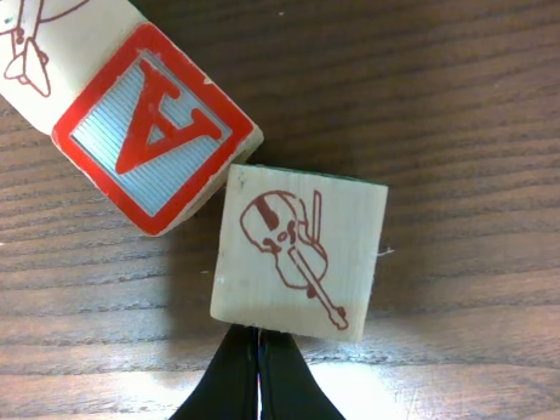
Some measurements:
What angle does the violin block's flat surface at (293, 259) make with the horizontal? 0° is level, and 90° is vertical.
1°
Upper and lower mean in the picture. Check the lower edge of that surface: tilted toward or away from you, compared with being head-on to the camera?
away from me
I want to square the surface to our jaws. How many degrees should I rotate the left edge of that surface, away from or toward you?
turn it toward me by 5°
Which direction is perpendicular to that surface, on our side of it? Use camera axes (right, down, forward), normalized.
(-0.01, 0.09, -1.00)
